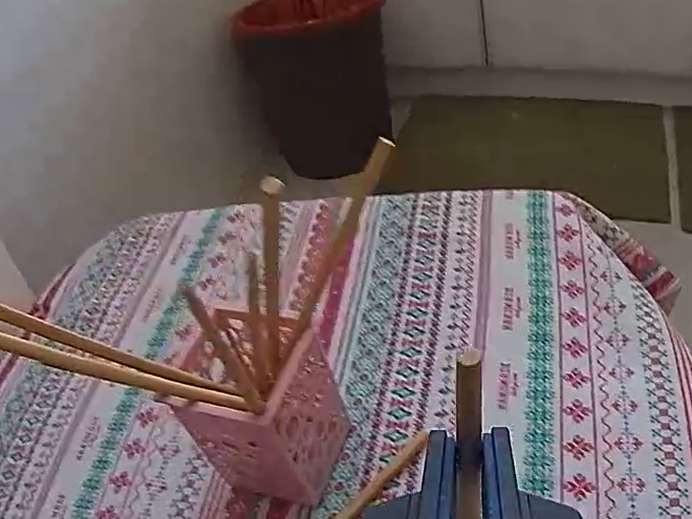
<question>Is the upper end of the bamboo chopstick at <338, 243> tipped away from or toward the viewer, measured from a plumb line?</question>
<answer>away from the viewer</answer>
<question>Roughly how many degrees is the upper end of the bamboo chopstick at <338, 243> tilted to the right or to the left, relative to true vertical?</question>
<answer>to the right by 38 deg</answer>
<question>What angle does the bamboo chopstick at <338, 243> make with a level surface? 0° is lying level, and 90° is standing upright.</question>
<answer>51 deg</answer>
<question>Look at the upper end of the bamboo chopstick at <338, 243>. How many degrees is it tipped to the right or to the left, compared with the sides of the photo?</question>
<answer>to the right by 25 deg</answer>
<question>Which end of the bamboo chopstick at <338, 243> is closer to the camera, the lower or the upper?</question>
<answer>the upper end</answer>
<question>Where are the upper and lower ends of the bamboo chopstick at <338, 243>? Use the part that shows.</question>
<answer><388, 139> and <290, 349></answer>
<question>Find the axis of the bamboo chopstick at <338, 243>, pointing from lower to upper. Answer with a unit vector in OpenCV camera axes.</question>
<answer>x=0.40, y=-0.84, z=-0.37</answer>
